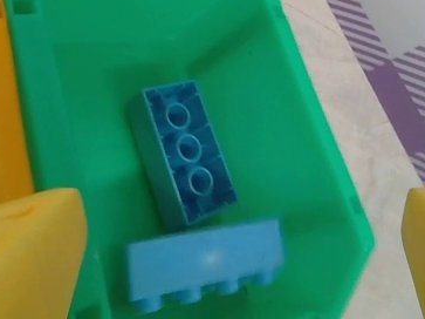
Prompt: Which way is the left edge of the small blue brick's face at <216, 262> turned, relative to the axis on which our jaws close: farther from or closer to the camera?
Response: Closer to the camera

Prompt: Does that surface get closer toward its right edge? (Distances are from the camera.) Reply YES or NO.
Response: NO

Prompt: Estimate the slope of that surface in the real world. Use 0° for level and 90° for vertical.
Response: 13 deg

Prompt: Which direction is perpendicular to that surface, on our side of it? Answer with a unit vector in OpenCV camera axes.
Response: x=0.44, y=-0.08, z=-0.90

